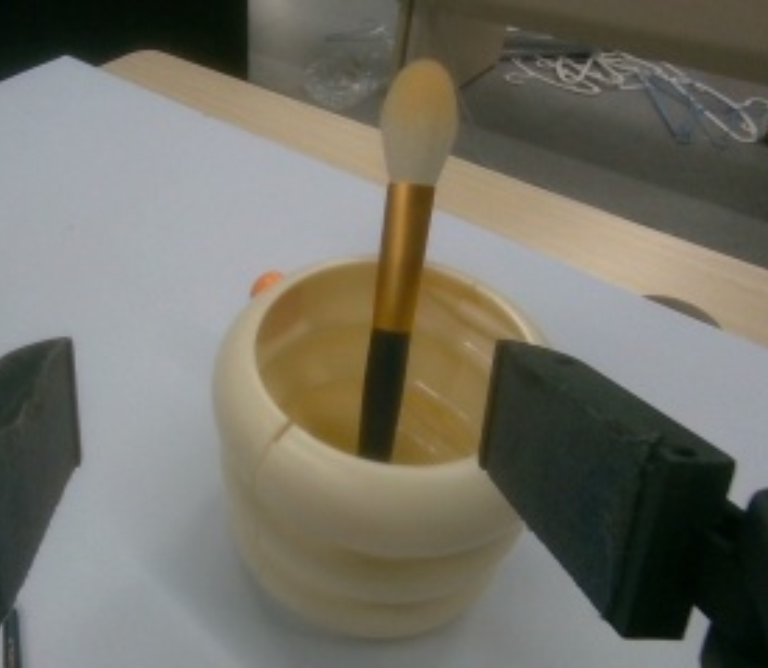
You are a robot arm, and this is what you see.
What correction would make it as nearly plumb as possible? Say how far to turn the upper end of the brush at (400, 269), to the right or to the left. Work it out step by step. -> Ends: upper (429, 62); lower (372, 459)
Axis, lower to upper (right, down, forward): (0.13, -0.97, -0.20)
Up: (0.14, -0.69, -0.71)
Result: Turn it 5 deg right
